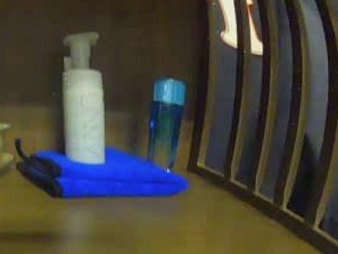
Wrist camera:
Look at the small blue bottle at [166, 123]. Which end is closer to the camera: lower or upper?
upper
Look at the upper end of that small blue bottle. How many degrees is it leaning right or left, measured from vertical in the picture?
7° right
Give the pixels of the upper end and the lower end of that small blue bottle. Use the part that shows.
[170, 78] and [159, 168]
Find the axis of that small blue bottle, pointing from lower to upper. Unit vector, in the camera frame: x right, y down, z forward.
[0.15, -0.96, -0.25]
